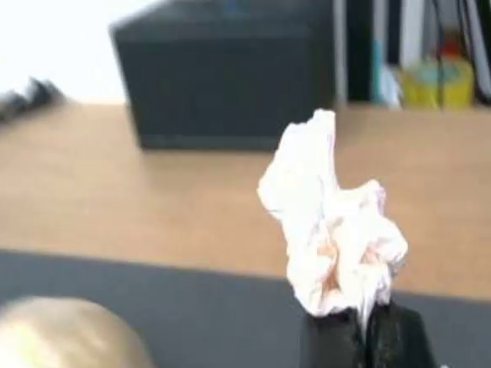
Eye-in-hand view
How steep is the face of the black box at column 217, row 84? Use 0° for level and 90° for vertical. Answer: 88°
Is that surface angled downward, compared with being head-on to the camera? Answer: yes
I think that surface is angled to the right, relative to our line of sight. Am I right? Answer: no
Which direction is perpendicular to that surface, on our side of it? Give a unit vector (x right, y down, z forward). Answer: (-0.35, 0.47, -0.81)
